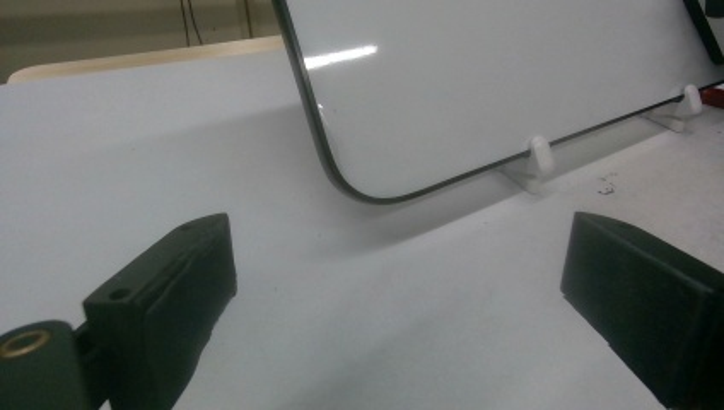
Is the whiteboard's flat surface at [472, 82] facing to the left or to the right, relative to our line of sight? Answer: Right
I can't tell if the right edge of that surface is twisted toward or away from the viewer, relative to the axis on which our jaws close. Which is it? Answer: Away
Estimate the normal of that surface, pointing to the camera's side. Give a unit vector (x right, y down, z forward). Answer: (0.39, -0.03, -0.92)
